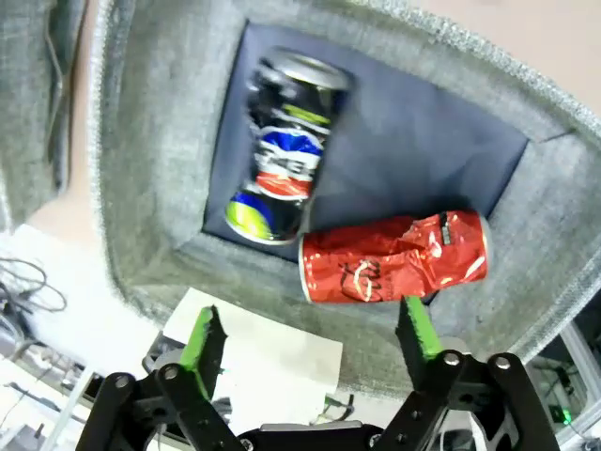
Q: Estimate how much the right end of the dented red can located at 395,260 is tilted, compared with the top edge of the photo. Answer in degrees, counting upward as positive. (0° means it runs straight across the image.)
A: 10
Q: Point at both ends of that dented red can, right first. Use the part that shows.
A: 490,241 and 300,276
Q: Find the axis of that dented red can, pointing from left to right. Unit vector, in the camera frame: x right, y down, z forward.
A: x=0.96, y=-0.19, z=-0.22
